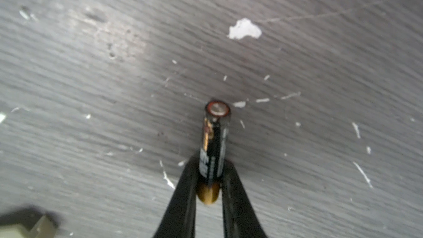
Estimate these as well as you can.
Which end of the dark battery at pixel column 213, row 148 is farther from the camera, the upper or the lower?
Lower
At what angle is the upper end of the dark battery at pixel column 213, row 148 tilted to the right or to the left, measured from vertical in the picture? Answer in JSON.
{"direction": "right", "degrees": 6}
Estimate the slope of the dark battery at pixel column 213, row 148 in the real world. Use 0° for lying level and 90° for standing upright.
4°
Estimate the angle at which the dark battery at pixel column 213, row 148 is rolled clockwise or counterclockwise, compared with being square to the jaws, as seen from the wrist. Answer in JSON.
{"direction": "CW", "degrees": 5}
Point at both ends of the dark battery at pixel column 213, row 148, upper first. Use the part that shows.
column 218, row 100 and column 207, row 204
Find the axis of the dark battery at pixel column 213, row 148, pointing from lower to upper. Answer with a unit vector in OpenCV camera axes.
x=0.08, y=-0.82, z=-0.57
